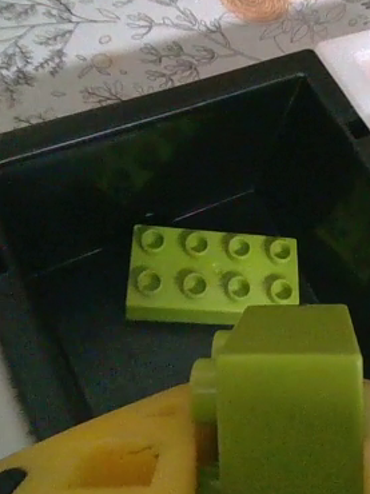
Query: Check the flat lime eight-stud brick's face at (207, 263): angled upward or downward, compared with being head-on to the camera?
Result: upward
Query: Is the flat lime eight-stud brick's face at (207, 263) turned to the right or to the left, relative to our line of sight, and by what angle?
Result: 9° to the right
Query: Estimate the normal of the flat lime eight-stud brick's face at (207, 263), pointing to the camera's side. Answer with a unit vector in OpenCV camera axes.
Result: x=0.12, y=-0.29, z=-0.95
